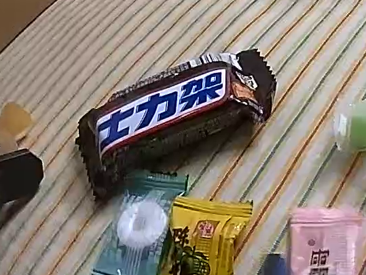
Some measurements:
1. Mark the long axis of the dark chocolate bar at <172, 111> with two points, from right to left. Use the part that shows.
<270, 69> and <76, 158>
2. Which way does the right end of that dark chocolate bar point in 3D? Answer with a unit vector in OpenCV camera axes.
[0.91, -0.42, 0.01]
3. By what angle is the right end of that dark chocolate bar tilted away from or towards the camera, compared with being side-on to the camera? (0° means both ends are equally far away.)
Away from the camera by 1°.
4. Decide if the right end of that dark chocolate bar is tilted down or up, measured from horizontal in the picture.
Up.
